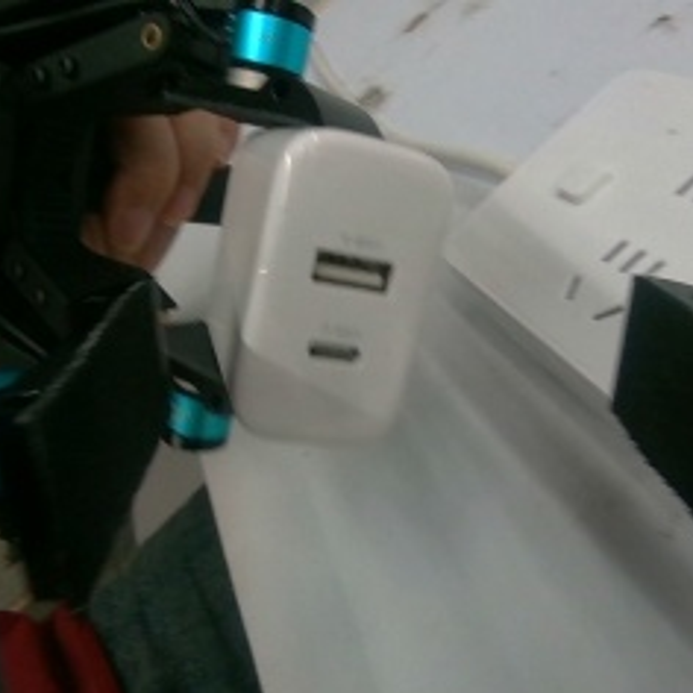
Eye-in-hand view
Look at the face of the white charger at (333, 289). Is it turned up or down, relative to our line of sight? Down.
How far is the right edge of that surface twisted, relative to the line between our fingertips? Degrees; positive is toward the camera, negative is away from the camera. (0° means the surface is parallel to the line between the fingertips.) -3
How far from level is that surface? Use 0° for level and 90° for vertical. 64°.
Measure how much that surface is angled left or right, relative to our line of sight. 3° right.
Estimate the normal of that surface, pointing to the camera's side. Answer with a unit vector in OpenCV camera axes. [0.07, 0.25, -0.96]
